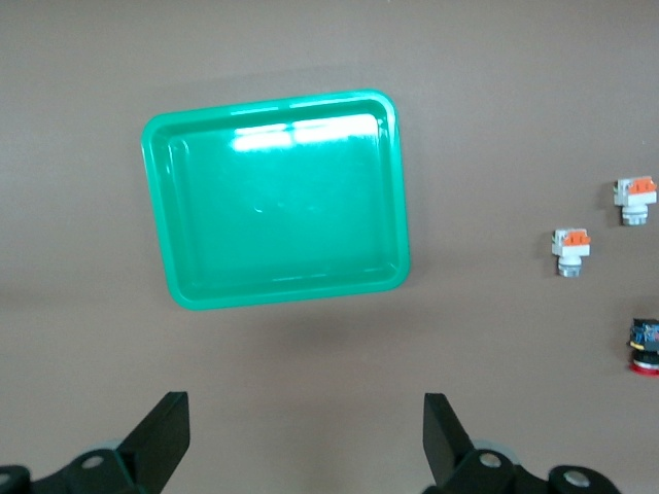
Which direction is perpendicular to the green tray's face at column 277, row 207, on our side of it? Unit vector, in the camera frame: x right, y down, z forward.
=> (-0.02, 0.15, -0.99)
